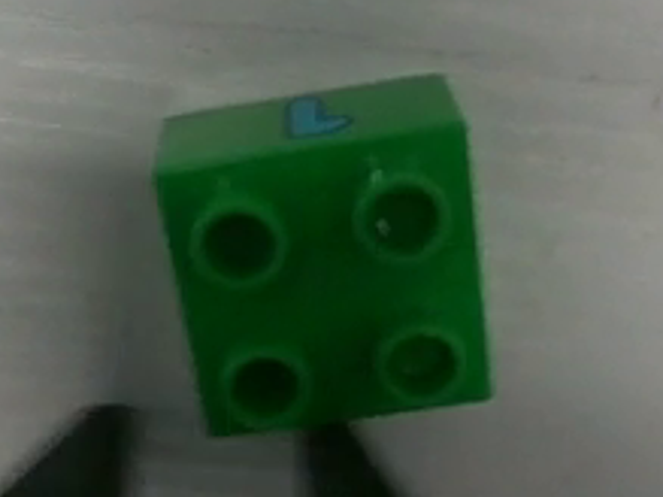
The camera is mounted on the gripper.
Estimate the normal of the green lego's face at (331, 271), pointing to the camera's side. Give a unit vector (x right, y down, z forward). [0.03, 0.35, -0.94]
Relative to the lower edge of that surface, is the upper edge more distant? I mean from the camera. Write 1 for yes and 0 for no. 0
